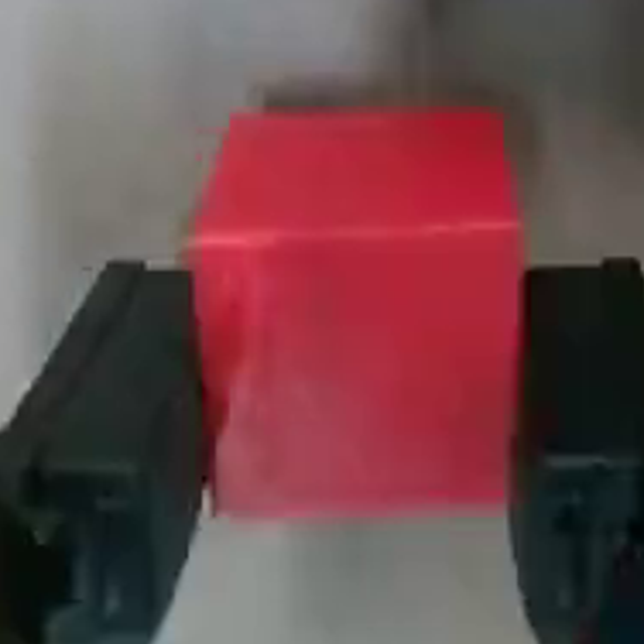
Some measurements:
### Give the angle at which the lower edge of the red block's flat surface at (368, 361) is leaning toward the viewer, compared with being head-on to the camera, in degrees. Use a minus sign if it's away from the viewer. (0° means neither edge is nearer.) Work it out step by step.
Normal (right, down, forward): x=-0.09, y=0.47, z=-0.88
Result: -30

